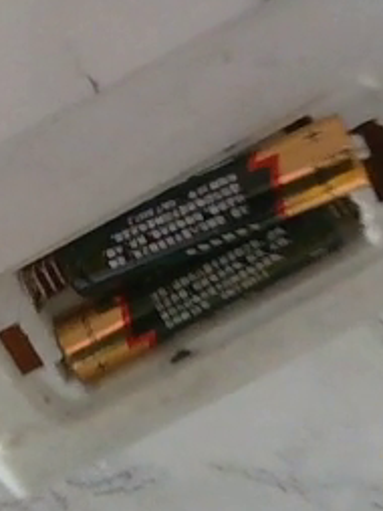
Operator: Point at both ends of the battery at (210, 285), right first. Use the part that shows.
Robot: (359, 213) and (62, 356)
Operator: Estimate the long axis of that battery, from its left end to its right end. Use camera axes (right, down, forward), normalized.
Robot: (0.90, -0.43, -0.02)
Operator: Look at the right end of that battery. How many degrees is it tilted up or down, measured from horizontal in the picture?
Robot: 26° up
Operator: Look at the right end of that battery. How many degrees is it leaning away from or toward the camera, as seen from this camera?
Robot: 1° toward
